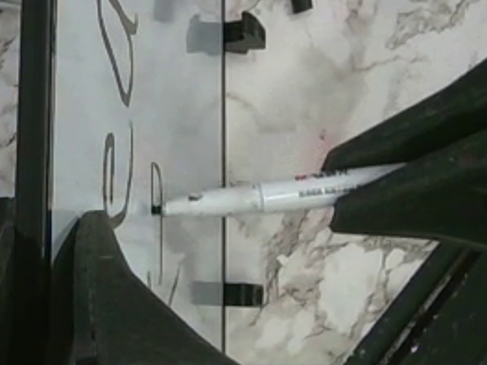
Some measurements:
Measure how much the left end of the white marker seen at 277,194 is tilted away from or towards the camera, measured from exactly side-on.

Away from the camera by 3°.

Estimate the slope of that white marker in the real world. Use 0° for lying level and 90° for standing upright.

35°.

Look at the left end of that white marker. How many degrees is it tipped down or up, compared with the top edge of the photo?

Down by 9°.

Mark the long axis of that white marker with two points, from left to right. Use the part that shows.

162,213 and 401,175

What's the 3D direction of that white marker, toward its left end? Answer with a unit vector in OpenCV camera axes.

x=-0.98, y=0.17, z=0.10

